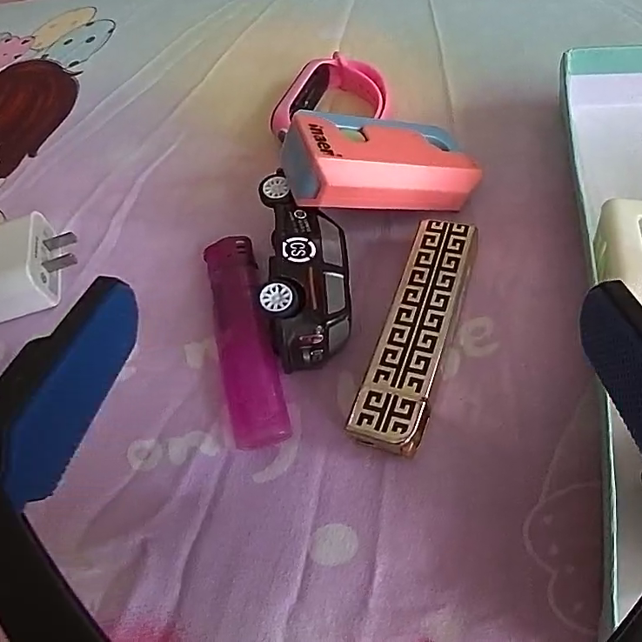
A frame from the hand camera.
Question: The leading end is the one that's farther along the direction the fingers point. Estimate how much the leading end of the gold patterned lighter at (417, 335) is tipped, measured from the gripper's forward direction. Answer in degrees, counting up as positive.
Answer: 31

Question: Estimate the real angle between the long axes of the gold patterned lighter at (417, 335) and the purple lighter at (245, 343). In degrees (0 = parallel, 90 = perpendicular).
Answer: 33 degrees

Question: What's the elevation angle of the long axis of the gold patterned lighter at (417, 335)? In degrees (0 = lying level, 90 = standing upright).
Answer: 0 degrees

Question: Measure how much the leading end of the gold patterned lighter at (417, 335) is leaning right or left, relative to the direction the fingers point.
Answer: 21 degrees right

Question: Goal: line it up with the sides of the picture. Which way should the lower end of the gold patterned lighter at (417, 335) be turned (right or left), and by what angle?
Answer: Turn it 17 degrees right

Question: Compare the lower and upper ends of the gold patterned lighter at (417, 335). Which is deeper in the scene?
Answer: Upper

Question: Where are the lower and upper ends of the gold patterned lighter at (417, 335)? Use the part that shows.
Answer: (381, 448) and (450, 219)

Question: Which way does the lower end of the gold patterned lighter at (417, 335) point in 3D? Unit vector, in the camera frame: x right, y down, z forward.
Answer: (-0.35, 0.87, -0.35)

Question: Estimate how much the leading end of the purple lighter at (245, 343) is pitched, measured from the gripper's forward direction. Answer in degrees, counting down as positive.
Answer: -29

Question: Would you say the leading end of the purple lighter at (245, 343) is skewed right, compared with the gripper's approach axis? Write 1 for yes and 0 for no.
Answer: 0

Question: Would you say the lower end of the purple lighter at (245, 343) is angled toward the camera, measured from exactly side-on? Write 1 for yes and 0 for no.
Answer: 1

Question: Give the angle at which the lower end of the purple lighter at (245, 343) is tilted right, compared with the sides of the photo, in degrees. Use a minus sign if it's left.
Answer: 10

